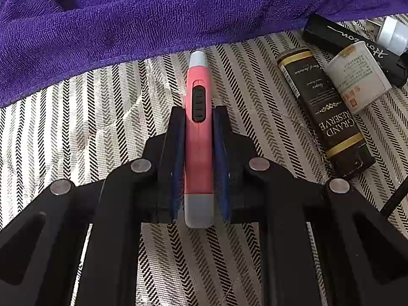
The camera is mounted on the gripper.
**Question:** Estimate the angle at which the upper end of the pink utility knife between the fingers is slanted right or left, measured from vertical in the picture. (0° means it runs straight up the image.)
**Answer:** 0°

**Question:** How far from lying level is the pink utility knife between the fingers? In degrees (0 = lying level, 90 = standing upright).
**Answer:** 3°

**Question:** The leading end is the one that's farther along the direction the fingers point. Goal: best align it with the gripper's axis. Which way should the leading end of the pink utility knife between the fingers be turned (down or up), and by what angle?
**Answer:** Turn it 40° down

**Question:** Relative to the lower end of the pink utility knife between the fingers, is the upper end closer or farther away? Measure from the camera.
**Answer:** Farther away

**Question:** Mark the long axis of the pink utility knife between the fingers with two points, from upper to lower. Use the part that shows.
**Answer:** [199, 50] and [198, 228]

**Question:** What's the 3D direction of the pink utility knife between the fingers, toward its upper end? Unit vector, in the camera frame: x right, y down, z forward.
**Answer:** (0.00, -0.98, 0.20)

